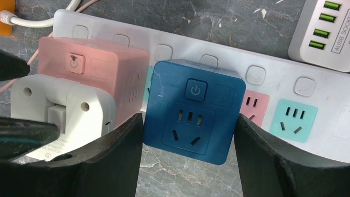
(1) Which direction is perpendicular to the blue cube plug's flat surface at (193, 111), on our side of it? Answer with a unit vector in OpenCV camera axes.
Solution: [-0.20, 0.17, -0.96]
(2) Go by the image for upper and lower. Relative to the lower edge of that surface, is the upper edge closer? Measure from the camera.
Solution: yes
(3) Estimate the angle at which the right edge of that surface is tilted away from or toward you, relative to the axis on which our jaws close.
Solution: toward by 7 degrees
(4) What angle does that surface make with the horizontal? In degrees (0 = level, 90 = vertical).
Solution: 2 degrees
